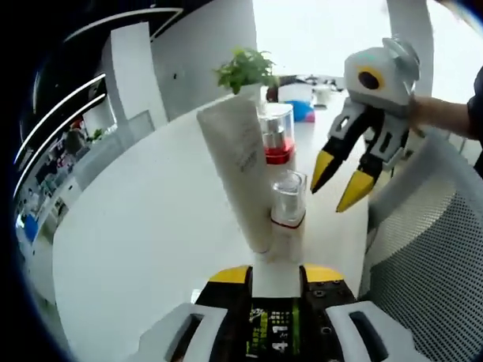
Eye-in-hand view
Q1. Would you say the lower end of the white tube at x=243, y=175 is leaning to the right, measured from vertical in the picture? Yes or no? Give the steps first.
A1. Ends: lower x=264, y=252; upper x=226, y=98
Result: yes

